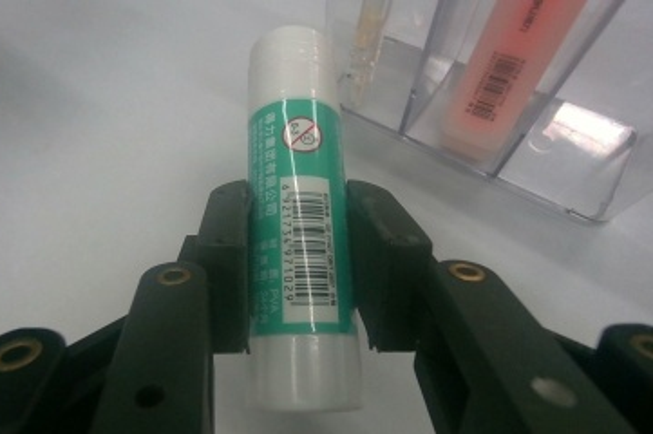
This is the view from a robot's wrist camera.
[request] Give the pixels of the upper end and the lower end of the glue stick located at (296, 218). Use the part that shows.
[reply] (288, 27) and (302, 411)
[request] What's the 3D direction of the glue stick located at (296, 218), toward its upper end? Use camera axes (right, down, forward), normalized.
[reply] x=-0.06, y=-0.95, z=0.30
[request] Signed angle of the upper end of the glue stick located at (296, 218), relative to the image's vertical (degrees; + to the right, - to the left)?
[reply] -2
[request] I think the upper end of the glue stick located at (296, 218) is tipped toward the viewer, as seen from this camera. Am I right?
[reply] No
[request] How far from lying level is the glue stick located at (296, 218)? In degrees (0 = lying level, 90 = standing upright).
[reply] 11 degrees
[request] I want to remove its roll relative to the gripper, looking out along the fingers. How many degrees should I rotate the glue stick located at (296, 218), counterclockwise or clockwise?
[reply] Turn it CW by 1 degree
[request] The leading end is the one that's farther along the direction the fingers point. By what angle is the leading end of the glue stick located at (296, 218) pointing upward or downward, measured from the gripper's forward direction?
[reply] Up by 54 degrees
